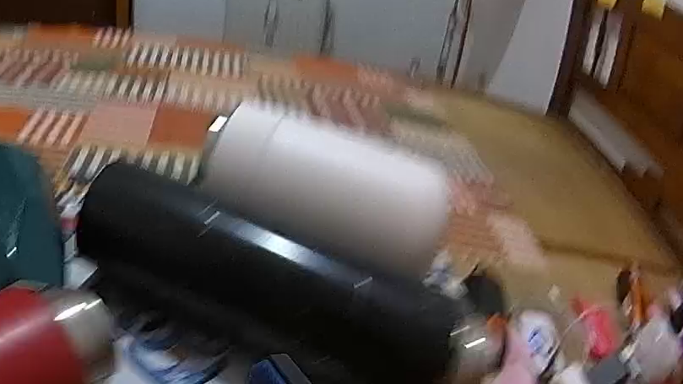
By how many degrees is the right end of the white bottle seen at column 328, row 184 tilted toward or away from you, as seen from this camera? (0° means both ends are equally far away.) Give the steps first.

Ends: right column 445, row 235; left column 206, row 139
Axis, left to right (right, down, forward): x=0.93, y=0.35, z=-0.07
Result: Toward me by 6 degrees.

